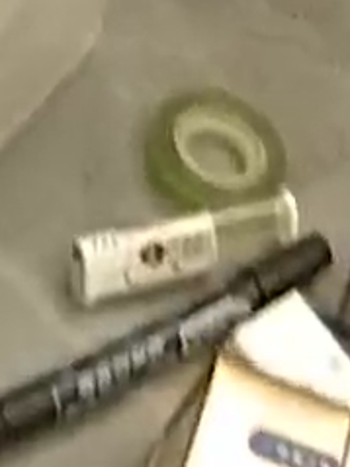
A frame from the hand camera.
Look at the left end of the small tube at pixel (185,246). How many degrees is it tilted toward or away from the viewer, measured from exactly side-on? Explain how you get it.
Ends: left (67,277); right (301,213)
Axis, right to left (right, down, forward): x=-0.82, y=0.19, z=-0.53
Result: Toward by 33°.
